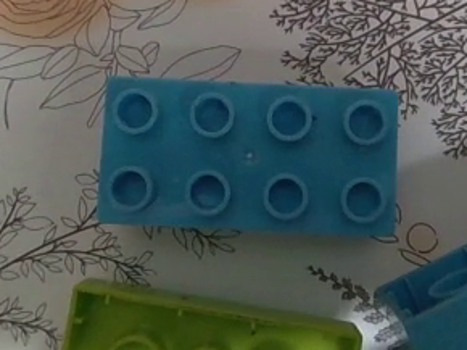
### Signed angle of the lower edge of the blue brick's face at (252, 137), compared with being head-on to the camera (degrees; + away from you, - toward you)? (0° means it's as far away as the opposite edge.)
0

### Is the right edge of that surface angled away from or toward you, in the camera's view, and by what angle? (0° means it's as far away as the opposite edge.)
toward by 2°

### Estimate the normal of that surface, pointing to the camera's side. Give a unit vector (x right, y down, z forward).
x=-0.06, y=0.07, z=-1.00

